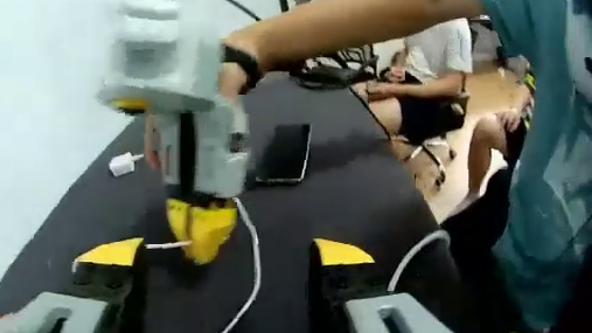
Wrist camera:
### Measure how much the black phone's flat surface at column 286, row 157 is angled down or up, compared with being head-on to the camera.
Up by 55 degrees.

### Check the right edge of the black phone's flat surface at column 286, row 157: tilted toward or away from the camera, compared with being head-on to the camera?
Toward.

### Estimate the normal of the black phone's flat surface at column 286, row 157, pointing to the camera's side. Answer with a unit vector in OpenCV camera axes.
[-0.14, -0.79, -0.60]

